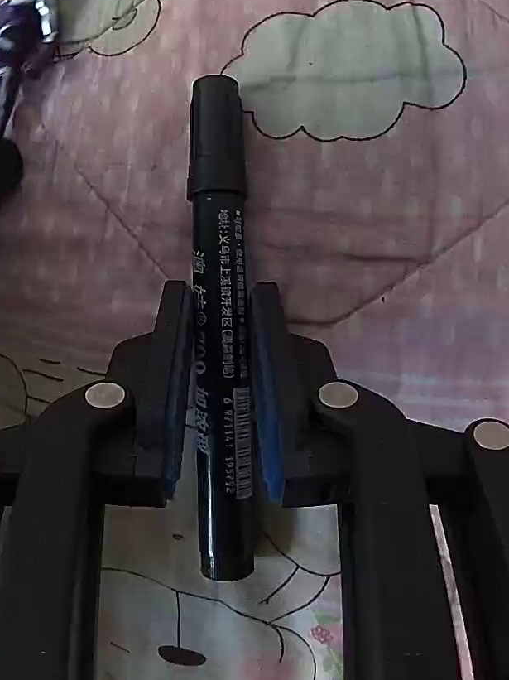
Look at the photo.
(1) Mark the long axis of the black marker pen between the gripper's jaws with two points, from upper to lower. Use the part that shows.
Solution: (217, 75) and (226, 581)
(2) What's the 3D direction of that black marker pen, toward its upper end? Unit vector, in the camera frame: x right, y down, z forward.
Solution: x=-0.03, y=-1.00, z=0.02
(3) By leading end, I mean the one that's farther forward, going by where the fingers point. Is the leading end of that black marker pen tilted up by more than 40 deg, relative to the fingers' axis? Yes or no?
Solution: Yes
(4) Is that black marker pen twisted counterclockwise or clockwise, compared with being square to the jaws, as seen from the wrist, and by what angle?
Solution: Counterclockwise by 1 deg
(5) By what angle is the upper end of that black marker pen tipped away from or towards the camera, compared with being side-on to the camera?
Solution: Away from the camera by 3 deg
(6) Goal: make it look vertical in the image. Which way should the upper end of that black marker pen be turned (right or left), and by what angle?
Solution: Turn it right by 1 deg
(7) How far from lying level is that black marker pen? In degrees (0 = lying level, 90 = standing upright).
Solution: 3 deg
